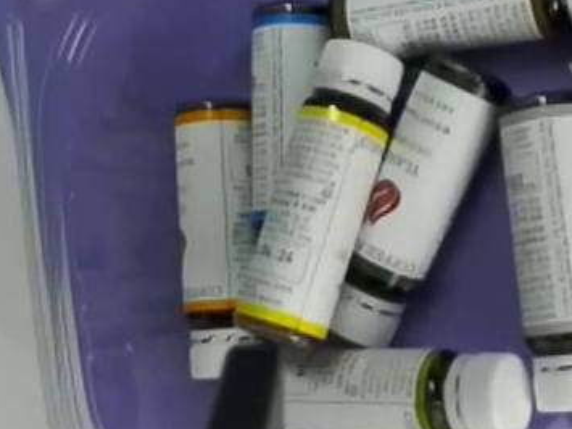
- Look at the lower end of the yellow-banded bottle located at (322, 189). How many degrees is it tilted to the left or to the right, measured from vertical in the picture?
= Left by 17°
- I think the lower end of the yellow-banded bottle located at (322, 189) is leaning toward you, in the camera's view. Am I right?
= Yes
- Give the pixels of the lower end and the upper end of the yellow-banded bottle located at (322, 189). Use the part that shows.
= (278, 334) and (367, 43)
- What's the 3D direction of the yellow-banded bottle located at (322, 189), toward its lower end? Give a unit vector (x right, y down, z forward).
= (-0.29, 0.95, -0.13)
